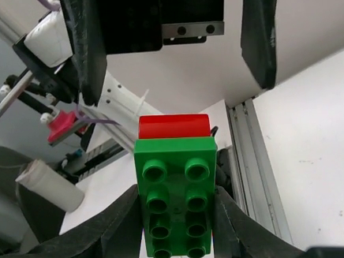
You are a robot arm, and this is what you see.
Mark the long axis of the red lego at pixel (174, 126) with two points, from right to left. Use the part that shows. (210, 124) and (138, 128)
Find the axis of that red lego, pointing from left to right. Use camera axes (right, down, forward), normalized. (1.00, -0.07, 0.01)
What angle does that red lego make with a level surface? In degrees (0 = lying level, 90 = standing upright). 34 degrees.
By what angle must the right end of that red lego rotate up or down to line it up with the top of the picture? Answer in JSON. {"turn": "down", "degrees": 4}
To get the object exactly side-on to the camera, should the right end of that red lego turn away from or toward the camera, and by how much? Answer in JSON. {"turn": "toward", "degrees": 1}
